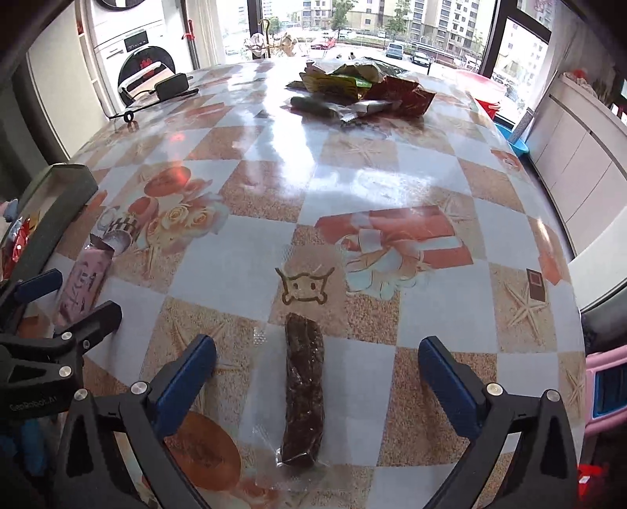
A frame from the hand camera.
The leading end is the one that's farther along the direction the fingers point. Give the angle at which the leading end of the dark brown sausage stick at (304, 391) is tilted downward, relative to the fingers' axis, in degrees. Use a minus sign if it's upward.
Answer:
-43
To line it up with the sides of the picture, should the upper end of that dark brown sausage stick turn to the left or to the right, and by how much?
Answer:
0°
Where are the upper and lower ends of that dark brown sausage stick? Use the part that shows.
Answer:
(305, 313) and (304, 467)
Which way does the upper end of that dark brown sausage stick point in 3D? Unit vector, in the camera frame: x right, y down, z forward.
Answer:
x=0.00, y=-0.82, z=0.58
